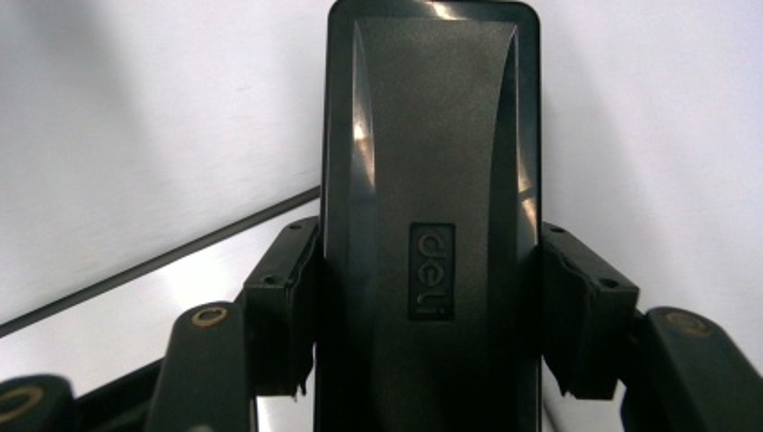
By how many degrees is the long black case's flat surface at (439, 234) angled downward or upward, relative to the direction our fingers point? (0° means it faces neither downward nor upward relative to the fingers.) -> 21° upward
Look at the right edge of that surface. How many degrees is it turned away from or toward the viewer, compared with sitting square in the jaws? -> 0°
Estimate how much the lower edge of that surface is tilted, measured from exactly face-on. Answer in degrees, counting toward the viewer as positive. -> 1
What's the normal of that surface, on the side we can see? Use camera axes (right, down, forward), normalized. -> [0.01, -0.06, -1.00]
